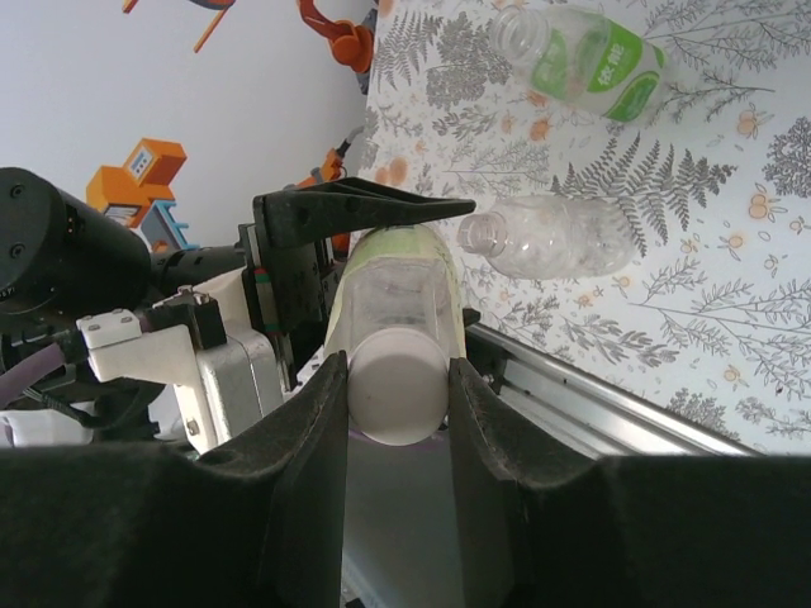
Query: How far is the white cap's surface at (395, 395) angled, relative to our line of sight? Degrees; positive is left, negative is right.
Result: -4
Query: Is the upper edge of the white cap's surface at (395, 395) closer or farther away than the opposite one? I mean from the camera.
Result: Closer
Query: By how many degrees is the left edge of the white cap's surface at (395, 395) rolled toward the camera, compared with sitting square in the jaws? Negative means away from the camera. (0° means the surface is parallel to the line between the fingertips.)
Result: 5
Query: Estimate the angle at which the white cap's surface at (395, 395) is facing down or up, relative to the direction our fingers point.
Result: 39° up
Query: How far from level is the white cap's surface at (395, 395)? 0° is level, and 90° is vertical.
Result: 58°
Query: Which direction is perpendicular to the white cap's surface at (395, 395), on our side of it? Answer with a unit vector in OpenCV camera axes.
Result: x=0.08, y=0.19, z=-0.98
